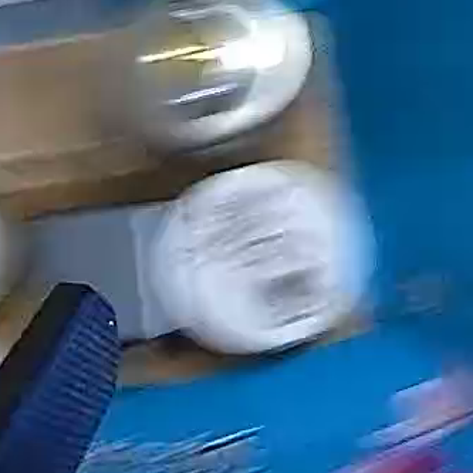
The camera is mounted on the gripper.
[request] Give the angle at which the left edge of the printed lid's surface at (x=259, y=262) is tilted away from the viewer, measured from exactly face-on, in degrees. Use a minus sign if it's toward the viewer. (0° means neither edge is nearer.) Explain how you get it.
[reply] Normal (right, down, forward): x=-0.15, y=-0.14, z=-0.98
Result: 8
